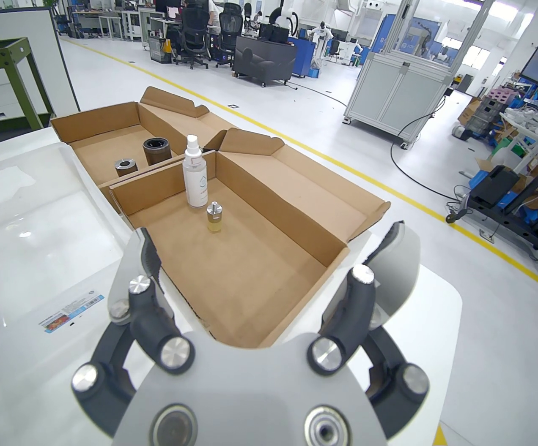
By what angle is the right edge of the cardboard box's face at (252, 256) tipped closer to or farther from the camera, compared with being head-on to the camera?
7 degrees farther
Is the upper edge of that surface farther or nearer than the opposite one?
Farther
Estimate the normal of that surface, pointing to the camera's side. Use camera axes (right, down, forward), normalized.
(0.17, -0.65, -0.74)
